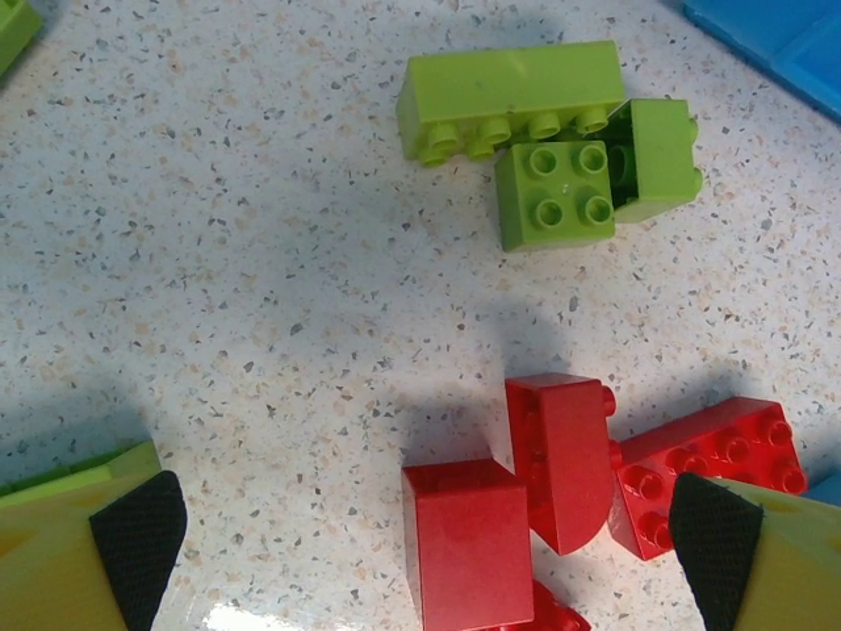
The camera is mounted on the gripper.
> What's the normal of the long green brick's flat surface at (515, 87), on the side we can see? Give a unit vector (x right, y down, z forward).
[0.15, -0.04, -0.99]
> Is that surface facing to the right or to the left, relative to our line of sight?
Right.
